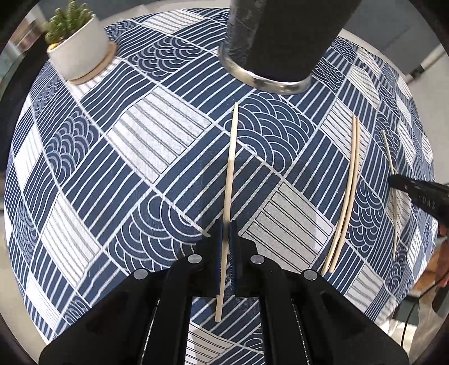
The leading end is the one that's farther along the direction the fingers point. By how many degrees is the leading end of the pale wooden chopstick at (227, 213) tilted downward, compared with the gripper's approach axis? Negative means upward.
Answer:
-64
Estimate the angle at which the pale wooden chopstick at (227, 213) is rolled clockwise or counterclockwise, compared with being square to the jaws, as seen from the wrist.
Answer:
CW by 5 degrees
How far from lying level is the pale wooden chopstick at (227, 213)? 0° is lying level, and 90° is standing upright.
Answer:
0 degrees
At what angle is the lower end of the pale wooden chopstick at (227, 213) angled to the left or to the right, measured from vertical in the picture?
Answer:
left by 4 degrees
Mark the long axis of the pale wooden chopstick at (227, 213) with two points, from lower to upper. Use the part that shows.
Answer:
(218, 322) and (234, 102)
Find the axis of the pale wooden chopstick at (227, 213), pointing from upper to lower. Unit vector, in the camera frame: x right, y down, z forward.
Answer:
[-0.07, 0.98, -0.19]
